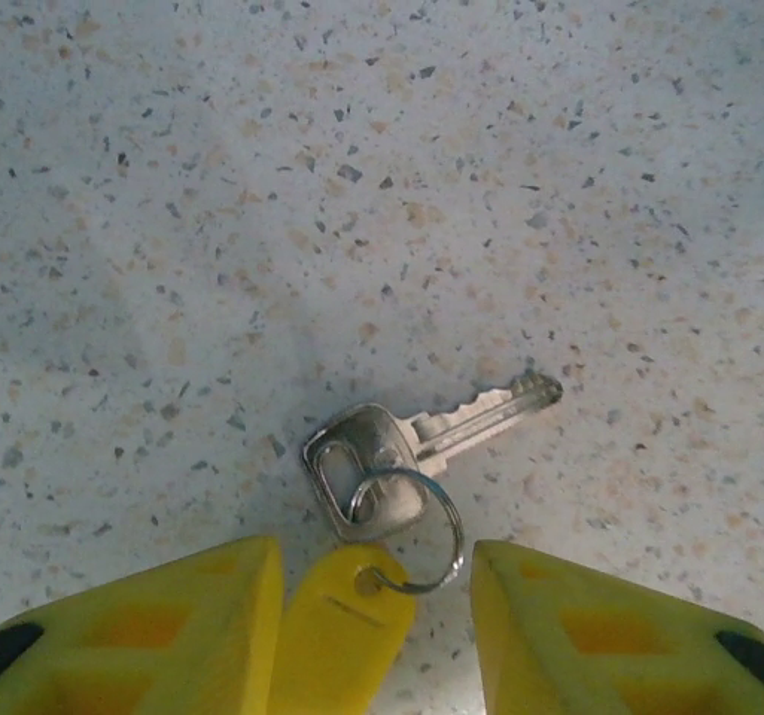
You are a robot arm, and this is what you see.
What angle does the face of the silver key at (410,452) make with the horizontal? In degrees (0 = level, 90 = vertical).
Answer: 0°.
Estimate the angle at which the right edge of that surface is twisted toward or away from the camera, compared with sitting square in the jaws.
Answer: Away by 7°.
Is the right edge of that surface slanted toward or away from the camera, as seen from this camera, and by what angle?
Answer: Away by 10°.
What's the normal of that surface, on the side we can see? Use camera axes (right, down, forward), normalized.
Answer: x=0.13, y=-0.10, z=-0.99
